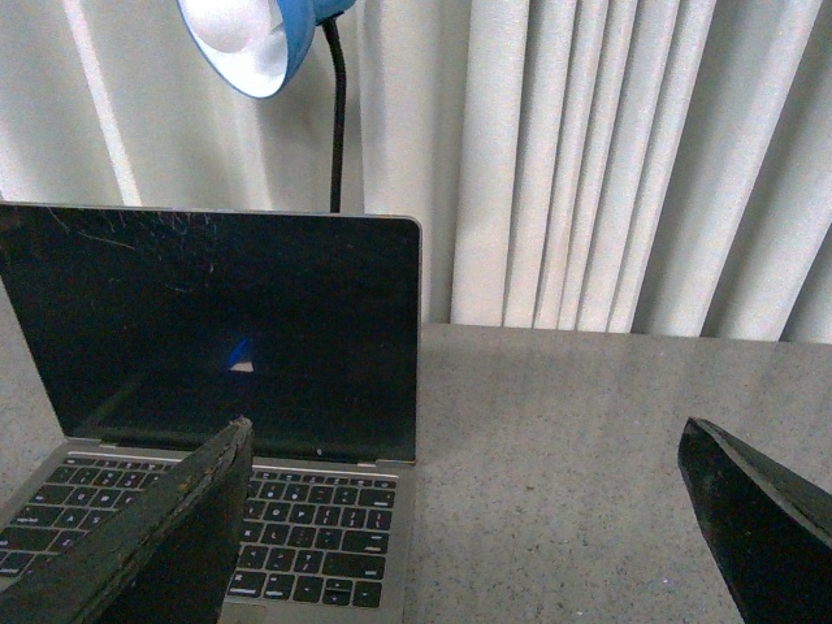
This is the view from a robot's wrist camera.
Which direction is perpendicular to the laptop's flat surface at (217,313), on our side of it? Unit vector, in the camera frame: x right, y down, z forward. (-0.07, 0.53, -0.85)
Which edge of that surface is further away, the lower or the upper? Lower
